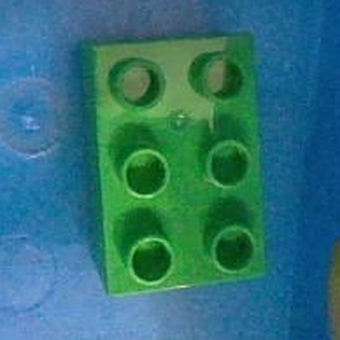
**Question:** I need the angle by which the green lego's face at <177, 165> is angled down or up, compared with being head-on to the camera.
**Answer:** 11° down

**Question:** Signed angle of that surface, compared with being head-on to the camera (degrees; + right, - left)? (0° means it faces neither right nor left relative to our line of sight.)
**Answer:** 14

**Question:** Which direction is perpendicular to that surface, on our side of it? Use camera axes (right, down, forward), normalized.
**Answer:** (0.23, 0.19, -0.95)

